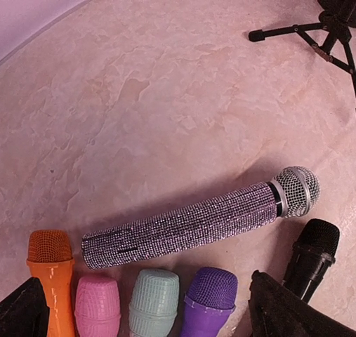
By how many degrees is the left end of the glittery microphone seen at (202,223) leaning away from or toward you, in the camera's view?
Toward by 6 degrees

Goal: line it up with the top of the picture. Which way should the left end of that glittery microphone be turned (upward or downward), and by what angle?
Turn it up by 18 degrees

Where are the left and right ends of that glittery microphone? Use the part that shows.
(83,255) and (317,180)

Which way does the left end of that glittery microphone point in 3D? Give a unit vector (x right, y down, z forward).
[-0.95, 0.30, -0.05]

